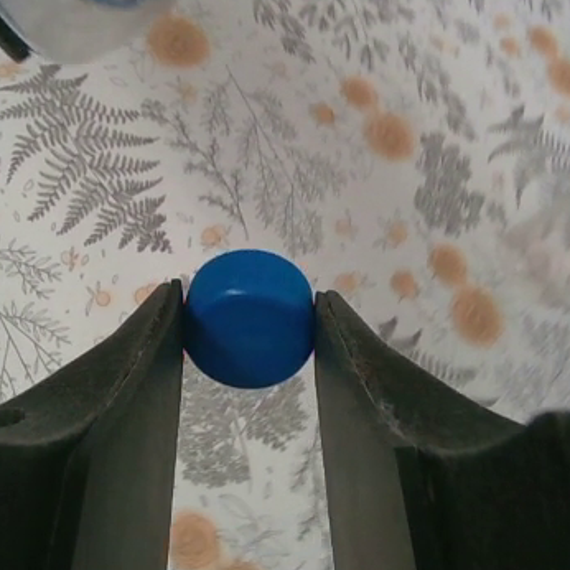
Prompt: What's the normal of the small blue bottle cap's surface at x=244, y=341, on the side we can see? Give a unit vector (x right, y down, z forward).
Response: [0.06, 0.55, -0.83]

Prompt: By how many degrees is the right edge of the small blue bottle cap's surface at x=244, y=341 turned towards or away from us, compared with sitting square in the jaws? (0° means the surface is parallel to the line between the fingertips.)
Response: away from us by 1 degree

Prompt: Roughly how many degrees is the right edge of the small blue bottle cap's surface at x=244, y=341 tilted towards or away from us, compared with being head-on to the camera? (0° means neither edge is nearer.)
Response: 0 degrees

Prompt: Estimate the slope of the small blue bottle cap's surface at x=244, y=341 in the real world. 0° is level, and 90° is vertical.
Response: 52 degrees

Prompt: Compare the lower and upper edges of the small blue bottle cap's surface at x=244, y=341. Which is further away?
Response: the lower edge

